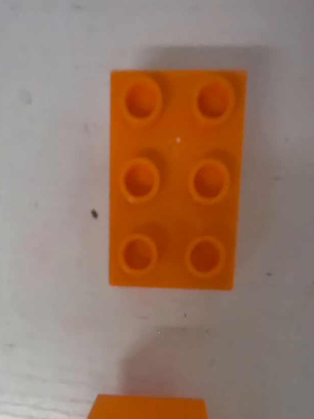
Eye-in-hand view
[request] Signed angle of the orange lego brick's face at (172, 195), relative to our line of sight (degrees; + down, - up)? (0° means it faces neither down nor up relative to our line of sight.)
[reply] -7
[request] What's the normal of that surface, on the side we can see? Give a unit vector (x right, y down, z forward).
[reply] x=-0.01, y=-0.08, z=-1.00
